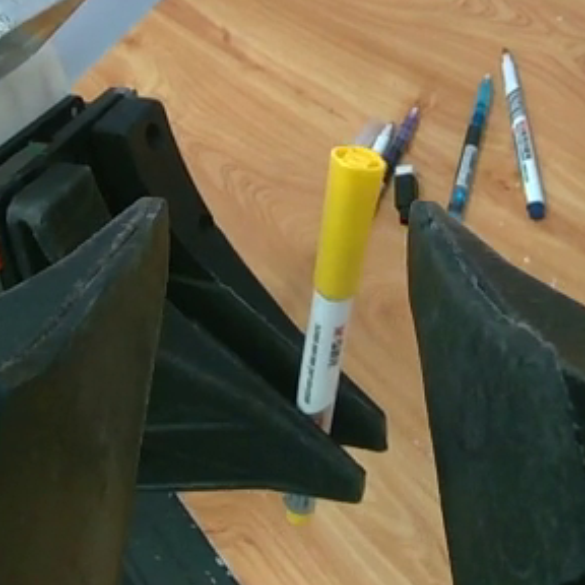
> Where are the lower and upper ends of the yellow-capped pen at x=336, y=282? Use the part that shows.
x=309, y=426 and x=361, y=146
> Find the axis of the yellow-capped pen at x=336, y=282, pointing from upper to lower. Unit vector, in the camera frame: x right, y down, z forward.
[-0.11, 0.71, 0.70]
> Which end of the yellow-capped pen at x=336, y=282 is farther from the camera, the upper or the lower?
The lower end.
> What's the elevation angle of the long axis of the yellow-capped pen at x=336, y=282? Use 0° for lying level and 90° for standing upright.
54 deg.
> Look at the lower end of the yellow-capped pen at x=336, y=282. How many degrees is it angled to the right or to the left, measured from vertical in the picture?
11 deg to the left.
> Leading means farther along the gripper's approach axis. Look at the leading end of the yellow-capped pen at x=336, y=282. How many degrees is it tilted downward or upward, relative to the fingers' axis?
72 deg upward.
